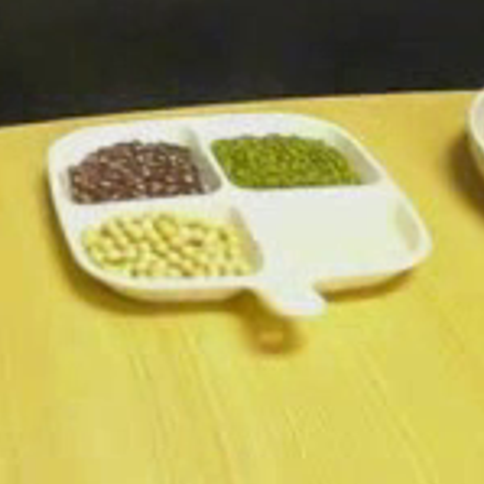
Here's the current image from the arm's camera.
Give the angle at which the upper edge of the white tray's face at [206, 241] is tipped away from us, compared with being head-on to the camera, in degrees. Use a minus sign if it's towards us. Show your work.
Normal (right, down, forward): (0.03, -0.83, -0.56)
Result: 56
